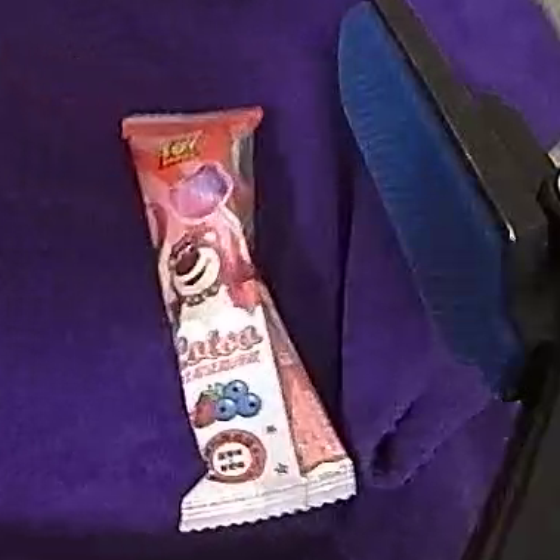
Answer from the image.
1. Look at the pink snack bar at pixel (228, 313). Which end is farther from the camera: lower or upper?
Upper.
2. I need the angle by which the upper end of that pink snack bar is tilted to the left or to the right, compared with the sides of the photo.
15 degrees left.
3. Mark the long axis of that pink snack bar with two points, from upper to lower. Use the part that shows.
(174, 106) and (281, 516)
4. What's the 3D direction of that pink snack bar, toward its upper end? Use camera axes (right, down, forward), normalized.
x=-0.28, y=-0.89, z=0.37
